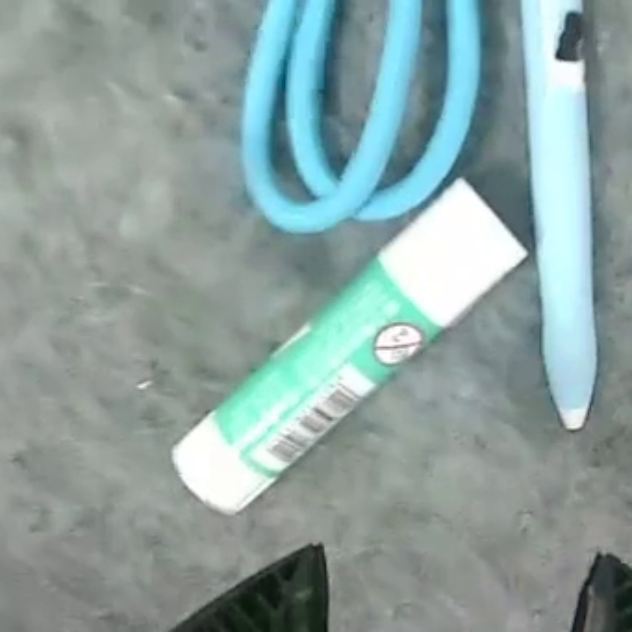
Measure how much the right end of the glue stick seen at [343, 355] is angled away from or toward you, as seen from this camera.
Toward by 14°
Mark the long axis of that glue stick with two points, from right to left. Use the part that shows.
[496, 217] and [192, 491]
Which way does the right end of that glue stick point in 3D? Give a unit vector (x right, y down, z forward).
[0.72, -0.66, -0.22]
